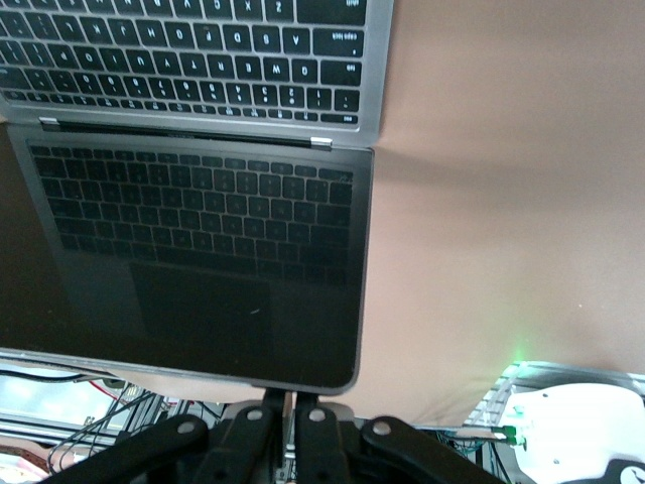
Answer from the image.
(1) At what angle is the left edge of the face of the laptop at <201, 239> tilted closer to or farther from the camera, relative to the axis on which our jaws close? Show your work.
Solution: Normal (right, down, forward): (0.01, -0.69, -0.72)
Line between the fingertips: (1.00, -0.01, 0.00)
Result: closer by 1°
